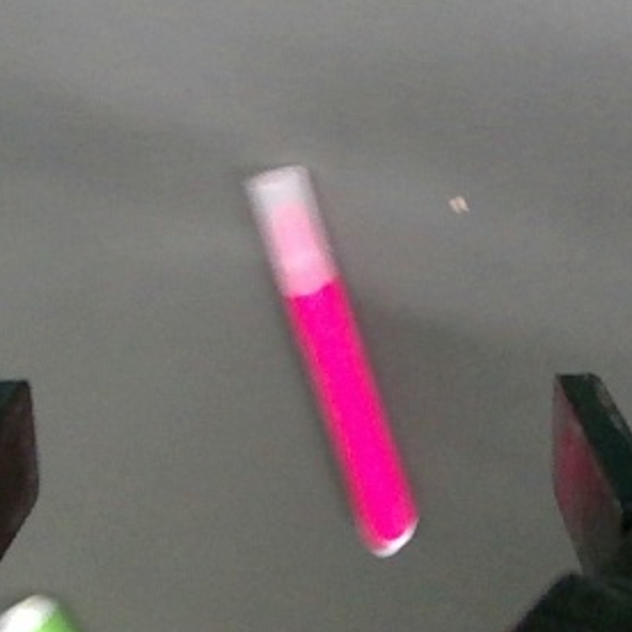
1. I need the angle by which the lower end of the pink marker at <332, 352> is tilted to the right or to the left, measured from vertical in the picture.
19 degrees right
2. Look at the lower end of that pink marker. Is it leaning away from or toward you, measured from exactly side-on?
away
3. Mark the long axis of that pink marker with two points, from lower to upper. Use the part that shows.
<399, 551> and <271, 171>
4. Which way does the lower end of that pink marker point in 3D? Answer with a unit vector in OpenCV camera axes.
(0.29, 0.85, 0.45)
